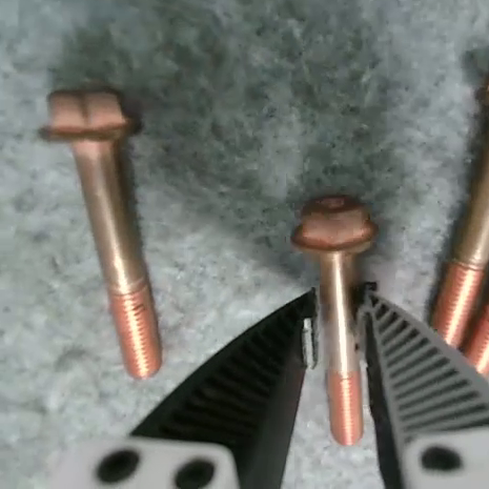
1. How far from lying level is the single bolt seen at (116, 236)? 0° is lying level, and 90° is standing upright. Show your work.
Ends: upper (83, 88); lower (148, 377)
Axis, lower to upper (right, down, forward): x=-0.10, y=-0.91, z=-0.40
Up: x=-0.10, y=0.36, z=-0.93
Result: 3 degrees
